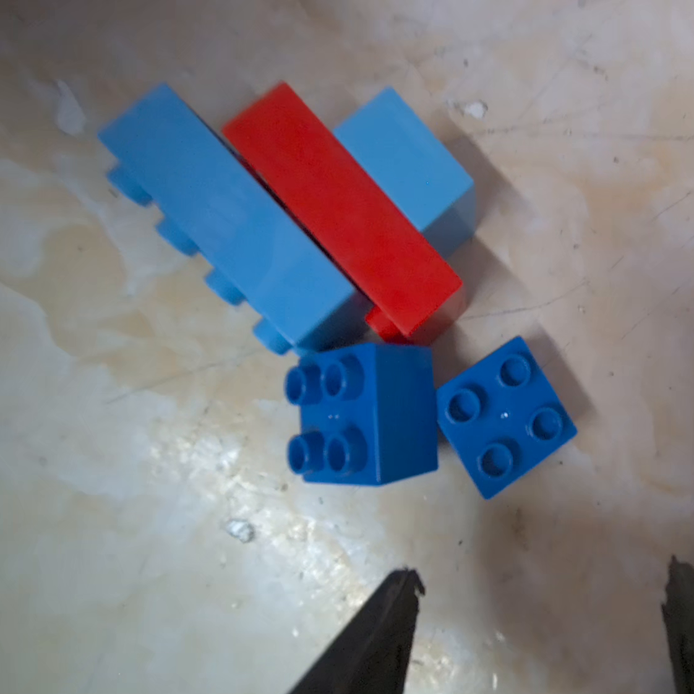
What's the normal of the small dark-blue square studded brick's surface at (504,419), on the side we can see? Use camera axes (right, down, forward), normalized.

x=-0.30, y=-0.14, z=-0.94

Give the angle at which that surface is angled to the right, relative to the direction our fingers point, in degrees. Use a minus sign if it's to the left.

8

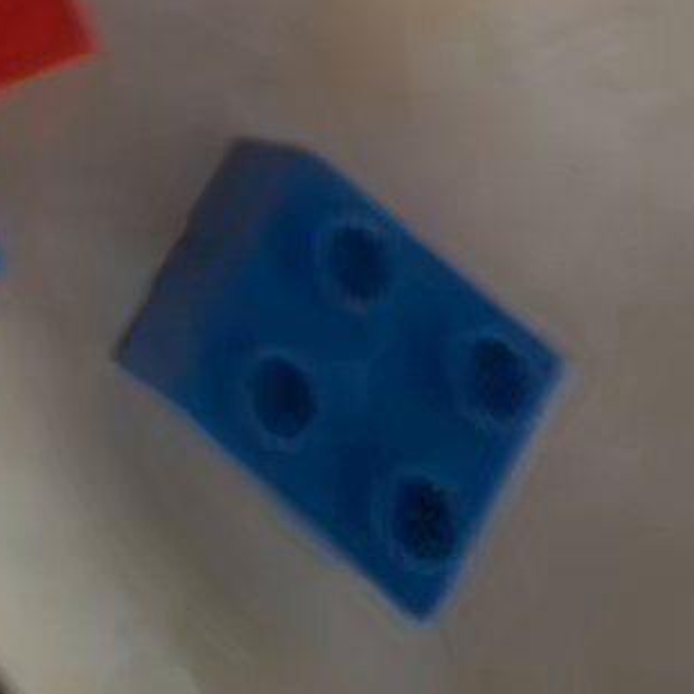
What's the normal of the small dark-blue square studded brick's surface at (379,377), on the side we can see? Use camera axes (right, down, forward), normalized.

x=0.35, y=0.05, z=-0.94

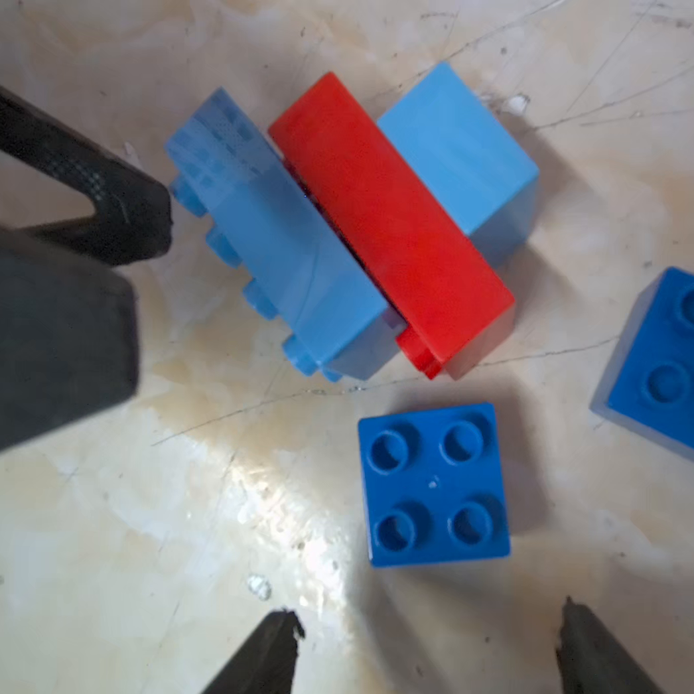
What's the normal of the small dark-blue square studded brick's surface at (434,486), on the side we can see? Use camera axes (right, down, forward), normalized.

x=-0.27, y=-0.18, z=-0.95

